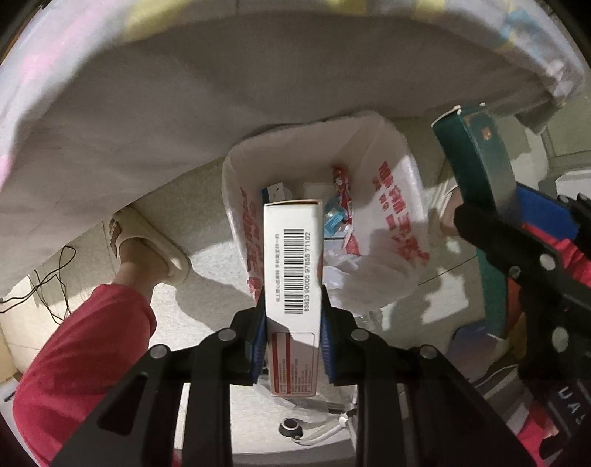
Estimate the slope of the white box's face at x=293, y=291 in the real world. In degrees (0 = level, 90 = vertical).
2°
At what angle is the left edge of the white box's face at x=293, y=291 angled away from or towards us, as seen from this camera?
0°
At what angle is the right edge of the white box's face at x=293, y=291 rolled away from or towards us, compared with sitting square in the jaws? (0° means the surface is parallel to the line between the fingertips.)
0°
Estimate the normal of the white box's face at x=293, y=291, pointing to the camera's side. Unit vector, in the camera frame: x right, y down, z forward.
[0.01, 0.04, -1.00]
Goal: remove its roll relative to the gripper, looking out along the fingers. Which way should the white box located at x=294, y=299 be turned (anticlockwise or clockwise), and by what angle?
0°
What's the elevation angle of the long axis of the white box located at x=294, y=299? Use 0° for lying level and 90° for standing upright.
2°
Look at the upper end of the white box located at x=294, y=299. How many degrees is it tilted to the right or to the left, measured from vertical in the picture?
0°
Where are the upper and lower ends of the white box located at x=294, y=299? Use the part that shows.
x=294, y=200 and x=293, y=397
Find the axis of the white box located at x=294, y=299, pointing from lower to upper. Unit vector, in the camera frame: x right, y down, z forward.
[0.00, -1.00, -0.04]
